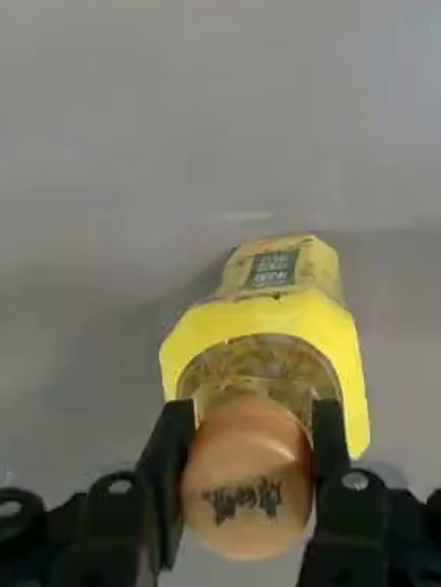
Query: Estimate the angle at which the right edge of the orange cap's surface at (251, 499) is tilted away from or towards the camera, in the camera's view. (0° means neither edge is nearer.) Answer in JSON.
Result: {"direction": "towards", "degrees": 3}
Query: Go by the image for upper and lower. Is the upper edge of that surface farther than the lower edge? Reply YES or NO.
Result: NO
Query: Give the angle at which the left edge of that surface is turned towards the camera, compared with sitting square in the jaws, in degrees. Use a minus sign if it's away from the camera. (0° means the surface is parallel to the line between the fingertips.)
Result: 0
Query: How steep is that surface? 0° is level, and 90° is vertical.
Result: 8°.
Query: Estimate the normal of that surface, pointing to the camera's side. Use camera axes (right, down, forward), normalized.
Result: [-0.11, 0.10, -0.99]
